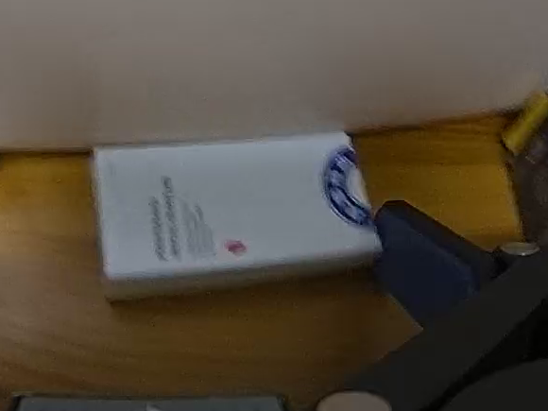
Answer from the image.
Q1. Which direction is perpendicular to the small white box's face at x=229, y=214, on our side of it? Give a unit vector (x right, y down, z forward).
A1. (0.20, -0.45, -0.87)

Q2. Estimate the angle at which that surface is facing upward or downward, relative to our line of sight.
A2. 26 degrees up

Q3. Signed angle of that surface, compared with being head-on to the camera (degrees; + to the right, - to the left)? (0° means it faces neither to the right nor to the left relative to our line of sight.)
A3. 10

